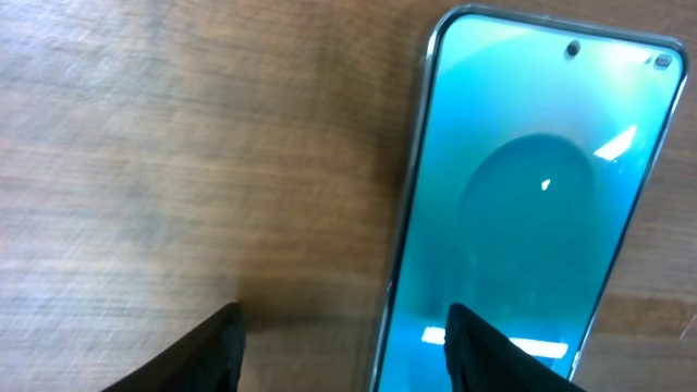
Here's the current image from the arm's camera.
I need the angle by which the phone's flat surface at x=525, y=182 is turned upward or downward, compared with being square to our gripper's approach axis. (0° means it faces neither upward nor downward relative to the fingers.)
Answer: up by 8 degrees
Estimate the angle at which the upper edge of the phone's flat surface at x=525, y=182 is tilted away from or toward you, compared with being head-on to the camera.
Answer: toward by 19 degrees
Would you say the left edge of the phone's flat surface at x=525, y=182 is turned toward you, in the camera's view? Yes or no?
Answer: yes
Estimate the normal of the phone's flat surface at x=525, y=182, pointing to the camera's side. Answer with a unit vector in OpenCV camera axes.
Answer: x=0.12, y=0.31, z=-0.94
